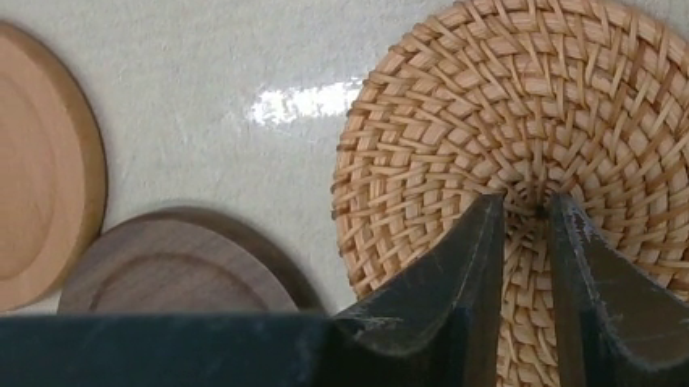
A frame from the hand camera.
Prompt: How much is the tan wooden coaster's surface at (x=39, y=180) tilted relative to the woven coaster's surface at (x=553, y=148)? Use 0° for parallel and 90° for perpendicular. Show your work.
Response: Normal (right, down, forward): [-0.50, 0.21, -0.84]
Other normal: [-0.46, 0.21, -0.86]
Result: 2 degrees.

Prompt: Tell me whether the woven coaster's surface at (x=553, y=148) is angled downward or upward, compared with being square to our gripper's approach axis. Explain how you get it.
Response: Normal (right, down, forward): [-0.46, 0.21, -0.86]
Fingers: [0.17, -0.82, 0.54]
Result: Upward.

